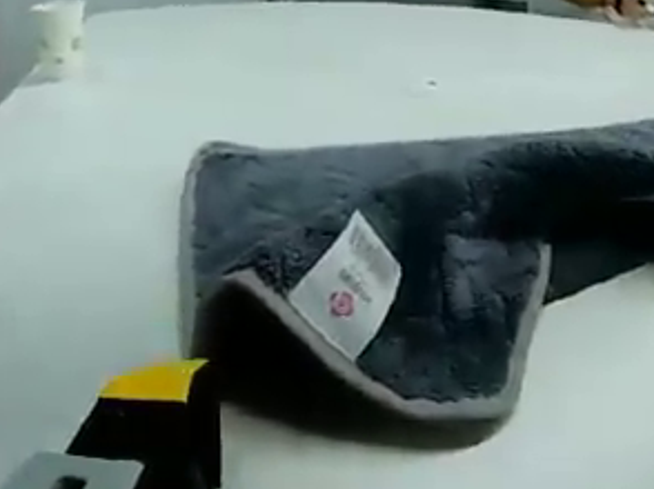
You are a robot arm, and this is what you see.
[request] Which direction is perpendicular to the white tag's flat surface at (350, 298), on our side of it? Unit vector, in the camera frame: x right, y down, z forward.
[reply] (0.62, -0.24, -0.75)
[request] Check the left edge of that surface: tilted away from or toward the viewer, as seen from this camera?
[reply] toward
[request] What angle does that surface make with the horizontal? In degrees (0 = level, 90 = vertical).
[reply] 50 deg
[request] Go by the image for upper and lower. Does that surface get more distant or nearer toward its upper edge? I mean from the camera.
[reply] more distant
